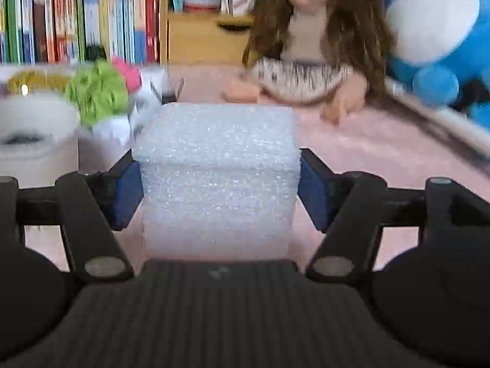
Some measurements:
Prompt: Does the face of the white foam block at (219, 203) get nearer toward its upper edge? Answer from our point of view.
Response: Yes.

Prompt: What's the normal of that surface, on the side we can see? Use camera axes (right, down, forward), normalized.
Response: x=0.00, y=0.43, z=-0.90

